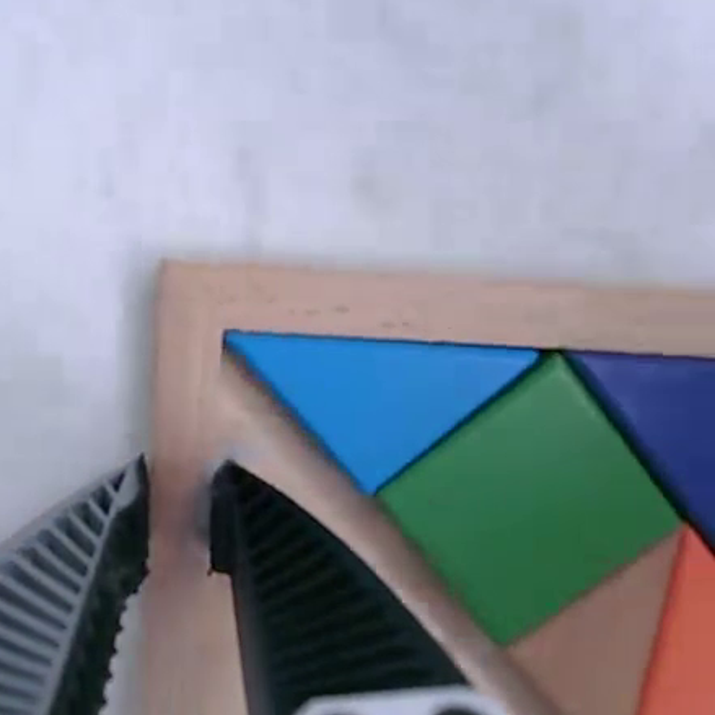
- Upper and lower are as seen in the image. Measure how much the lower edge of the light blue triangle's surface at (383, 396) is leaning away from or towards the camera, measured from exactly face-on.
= 12° away
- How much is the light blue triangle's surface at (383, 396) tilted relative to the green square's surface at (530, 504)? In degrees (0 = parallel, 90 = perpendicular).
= 4°
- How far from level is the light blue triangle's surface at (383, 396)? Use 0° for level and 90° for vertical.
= 5°
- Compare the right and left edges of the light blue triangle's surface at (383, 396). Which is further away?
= Right
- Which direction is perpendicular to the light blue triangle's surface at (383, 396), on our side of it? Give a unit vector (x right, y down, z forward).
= [0.17, 0.16, -0.97]
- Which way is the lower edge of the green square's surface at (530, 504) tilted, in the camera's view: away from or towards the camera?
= Away
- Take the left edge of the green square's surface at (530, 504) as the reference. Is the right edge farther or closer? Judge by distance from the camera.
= Farther
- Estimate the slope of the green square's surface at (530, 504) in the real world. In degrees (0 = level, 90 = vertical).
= 1°
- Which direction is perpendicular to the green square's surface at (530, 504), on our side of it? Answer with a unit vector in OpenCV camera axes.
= [0.21, 0.21, -0.96]
